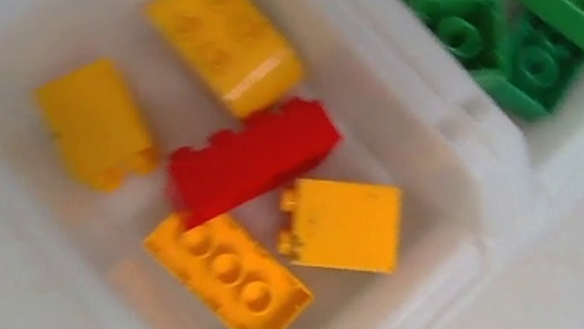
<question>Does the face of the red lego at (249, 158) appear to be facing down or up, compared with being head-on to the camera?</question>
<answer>up</answer>
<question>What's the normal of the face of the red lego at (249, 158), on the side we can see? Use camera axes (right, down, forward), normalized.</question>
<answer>x=0.16, y=-0.19, z=-0.97</answer>
